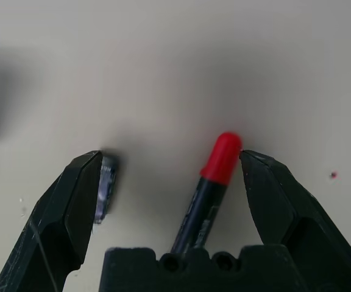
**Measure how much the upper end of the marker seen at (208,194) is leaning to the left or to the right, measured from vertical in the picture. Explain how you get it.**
Ends: upper (233,133); lower (182,258)
Result: right by 22°

